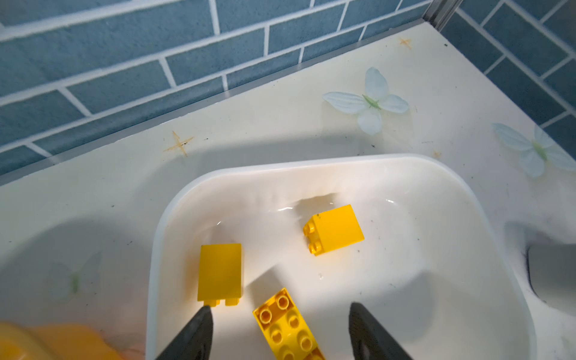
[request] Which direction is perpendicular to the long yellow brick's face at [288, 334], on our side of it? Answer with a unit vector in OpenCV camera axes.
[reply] x=0.05, y=-0.42, z=-0.90
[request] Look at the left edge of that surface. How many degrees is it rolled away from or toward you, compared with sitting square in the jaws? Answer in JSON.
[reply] {"direction": "toward", "degrees": 1}
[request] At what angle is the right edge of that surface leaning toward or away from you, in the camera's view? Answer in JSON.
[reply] {"direction": "away", "degrees": 3}
